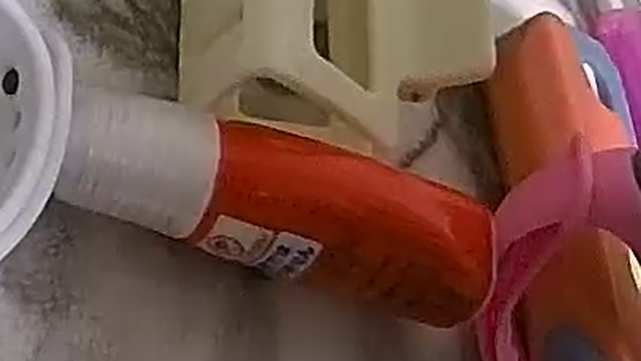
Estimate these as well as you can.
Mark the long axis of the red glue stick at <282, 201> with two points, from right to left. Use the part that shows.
<493, 272> and <65, 140>

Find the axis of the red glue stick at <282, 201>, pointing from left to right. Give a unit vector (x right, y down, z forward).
x=0.88, y=0.26, z=0.40

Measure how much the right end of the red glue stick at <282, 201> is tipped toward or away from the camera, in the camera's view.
23 degrees away

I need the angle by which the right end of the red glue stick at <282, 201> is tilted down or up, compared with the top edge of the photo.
17 degrees down

